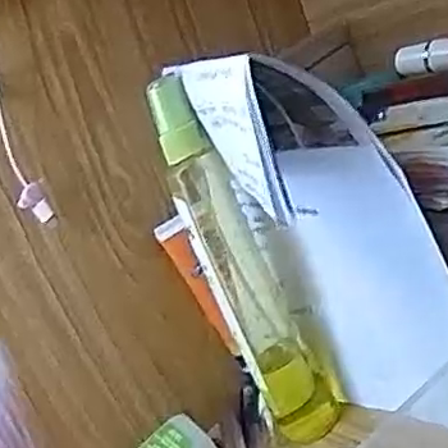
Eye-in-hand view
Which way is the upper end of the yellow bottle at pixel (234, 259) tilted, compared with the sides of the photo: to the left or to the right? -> to the left
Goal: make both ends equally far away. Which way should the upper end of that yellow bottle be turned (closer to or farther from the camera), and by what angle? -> turn it farther from the camera by 13°
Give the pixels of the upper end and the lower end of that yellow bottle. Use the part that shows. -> (160, 78) and (323, 435)
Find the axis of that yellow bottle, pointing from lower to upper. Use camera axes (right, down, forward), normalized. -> x=-0.44, y=-0.88, z=-0.16
